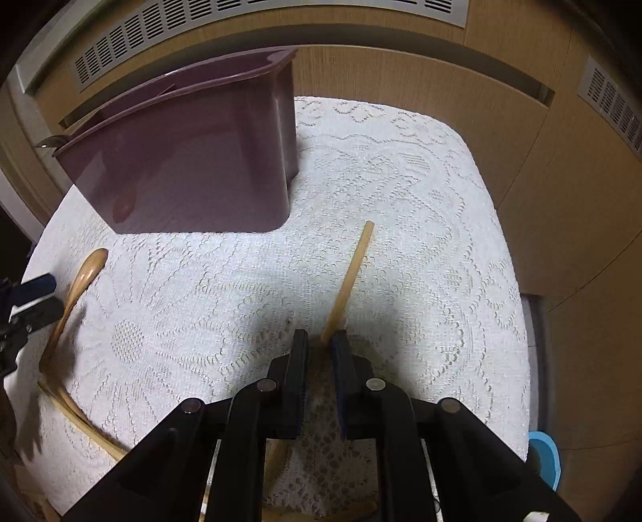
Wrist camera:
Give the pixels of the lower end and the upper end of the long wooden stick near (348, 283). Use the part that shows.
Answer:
(324, 346) and (370, 221)
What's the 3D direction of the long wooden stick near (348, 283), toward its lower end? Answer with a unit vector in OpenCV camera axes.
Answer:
(-0.36, 0.81, -0.47)
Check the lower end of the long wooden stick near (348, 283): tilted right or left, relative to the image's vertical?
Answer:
left
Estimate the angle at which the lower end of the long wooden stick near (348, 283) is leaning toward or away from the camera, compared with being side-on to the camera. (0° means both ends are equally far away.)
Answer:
28° toward
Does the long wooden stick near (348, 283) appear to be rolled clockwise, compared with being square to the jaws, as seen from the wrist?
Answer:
yes
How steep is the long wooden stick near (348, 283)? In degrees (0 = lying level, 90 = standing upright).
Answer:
0°
